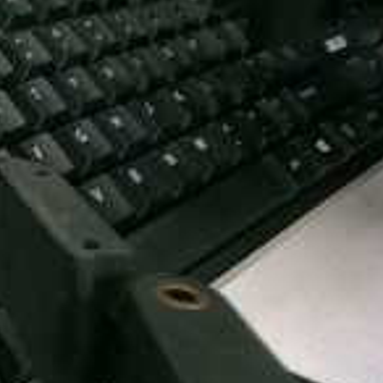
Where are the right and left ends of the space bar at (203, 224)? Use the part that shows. (277, 180) and (134, 265)
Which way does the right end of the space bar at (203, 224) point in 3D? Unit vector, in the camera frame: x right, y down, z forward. [0.49, -0.30, 0.82]
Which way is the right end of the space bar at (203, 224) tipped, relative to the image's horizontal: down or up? Up.
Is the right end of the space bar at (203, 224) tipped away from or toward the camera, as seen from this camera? Away.
